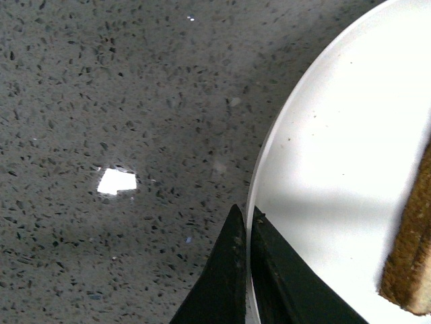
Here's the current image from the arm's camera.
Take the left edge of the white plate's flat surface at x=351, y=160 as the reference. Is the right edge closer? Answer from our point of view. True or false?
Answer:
False
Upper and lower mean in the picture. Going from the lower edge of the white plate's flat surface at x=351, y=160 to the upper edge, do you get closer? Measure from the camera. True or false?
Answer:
True
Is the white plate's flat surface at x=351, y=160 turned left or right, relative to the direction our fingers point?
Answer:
Right
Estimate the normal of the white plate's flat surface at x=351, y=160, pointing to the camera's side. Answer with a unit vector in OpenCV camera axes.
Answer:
[0.23, 0.12, -0.97]
